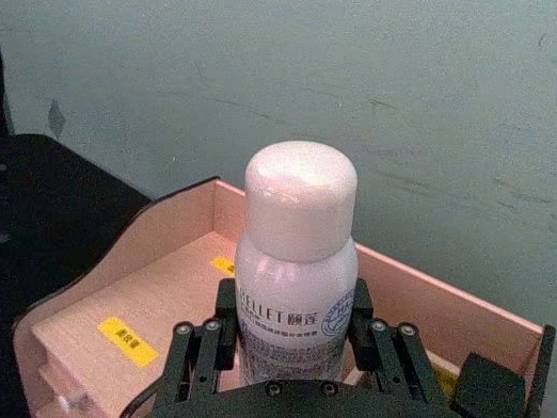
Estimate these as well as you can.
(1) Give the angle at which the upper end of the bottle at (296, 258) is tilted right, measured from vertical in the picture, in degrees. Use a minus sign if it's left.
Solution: 4
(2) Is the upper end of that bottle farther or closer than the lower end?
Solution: closer
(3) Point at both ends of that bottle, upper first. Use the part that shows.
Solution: (304, 141) and (286, 389)
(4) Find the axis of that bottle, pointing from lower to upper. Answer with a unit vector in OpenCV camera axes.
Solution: x=0.05, y=-0.90, z=-0.44
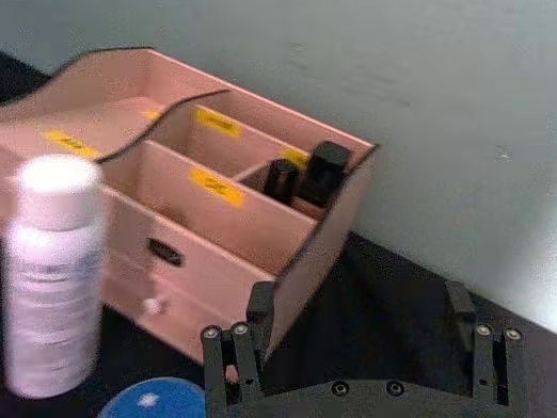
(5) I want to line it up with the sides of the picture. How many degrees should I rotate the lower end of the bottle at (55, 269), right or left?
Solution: turn it right by 4 degrees
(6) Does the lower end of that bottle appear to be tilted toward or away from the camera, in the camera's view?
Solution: away from the camera
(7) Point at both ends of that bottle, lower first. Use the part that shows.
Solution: (46, 397) and (62, 155)
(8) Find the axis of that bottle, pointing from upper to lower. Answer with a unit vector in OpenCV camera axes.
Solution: x=-0.23, y=0.84, z=0.48
